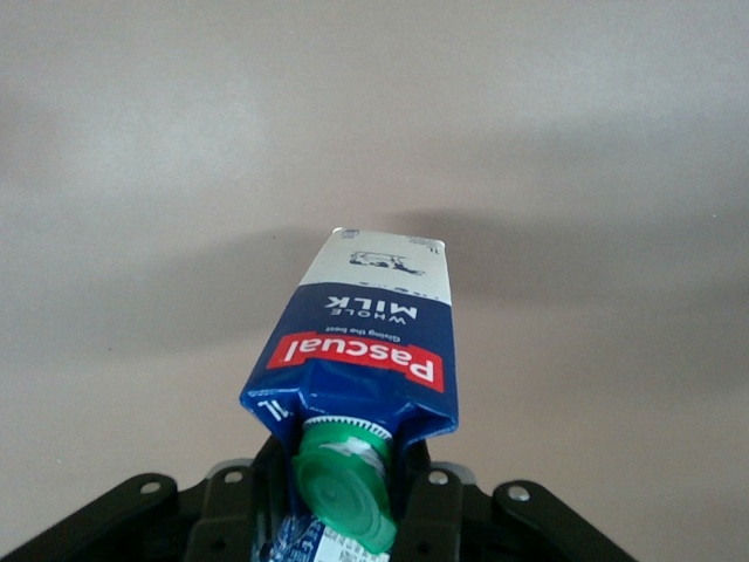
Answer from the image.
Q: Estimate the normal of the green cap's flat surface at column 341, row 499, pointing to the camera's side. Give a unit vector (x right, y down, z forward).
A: [-0.38, 0.34, -0.86]
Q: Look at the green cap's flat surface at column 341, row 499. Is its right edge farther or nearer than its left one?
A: Nearer
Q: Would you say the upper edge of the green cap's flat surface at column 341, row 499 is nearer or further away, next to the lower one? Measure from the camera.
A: Nearer
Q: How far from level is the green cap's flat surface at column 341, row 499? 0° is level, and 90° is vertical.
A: 23 degrees
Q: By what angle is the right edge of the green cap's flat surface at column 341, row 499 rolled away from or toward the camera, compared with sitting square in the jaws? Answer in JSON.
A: {"direction": "toward", "degrees": 22}
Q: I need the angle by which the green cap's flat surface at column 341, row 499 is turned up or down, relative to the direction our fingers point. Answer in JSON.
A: {"direction": "down", "degrees": 17}
